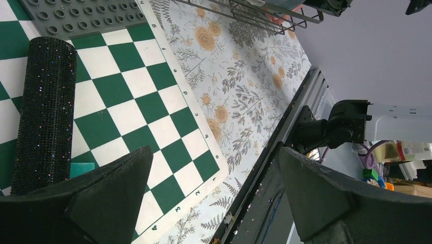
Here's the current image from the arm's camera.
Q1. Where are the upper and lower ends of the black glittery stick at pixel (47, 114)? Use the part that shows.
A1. (55, 38) and (39, 193)

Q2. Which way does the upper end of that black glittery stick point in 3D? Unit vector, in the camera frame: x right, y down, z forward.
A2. x=-0.08, y=-0.97, z=0.25

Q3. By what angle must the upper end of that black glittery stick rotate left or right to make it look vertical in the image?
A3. Turn it left by 6 degrees

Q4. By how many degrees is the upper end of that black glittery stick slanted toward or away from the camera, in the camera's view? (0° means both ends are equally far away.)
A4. Away from the camera by 17 degrees

